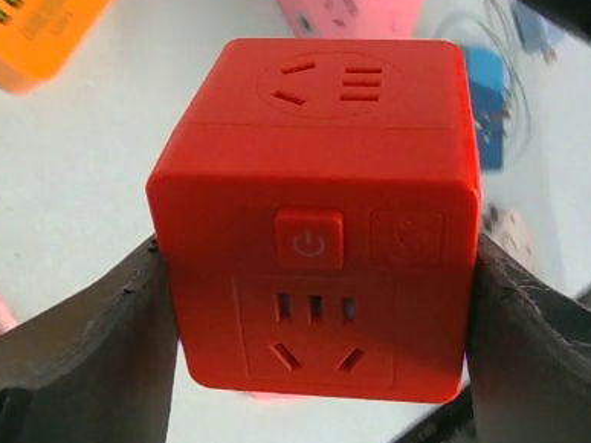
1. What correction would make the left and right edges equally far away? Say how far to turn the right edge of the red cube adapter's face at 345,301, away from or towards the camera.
Turn it 6 degrees away from the camera.
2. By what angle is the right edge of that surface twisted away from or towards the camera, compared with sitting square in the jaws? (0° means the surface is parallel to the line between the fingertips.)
5 degrees towards.
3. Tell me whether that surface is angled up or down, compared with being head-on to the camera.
Down.
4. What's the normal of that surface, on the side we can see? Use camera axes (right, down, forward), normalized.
[-0.14, 0.60, -0.79]
